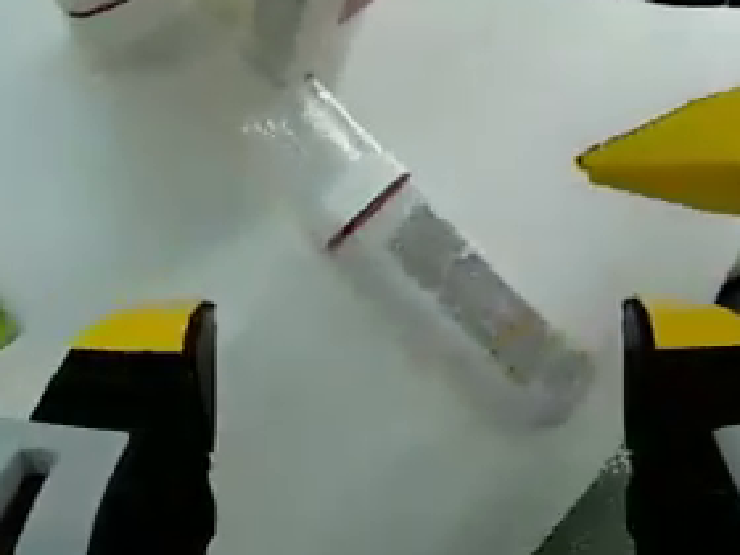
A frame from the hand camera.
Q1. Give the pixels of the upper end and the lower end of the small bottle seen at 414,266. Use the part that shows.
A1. 277,100 and 559,422

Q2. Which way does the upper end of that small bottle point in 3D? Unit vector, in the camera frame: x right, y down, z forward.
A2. [-0.64, -0.77, -0.03]

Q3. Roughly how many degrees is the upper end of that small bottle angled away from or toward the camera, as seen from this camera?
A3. 4 degrees toward

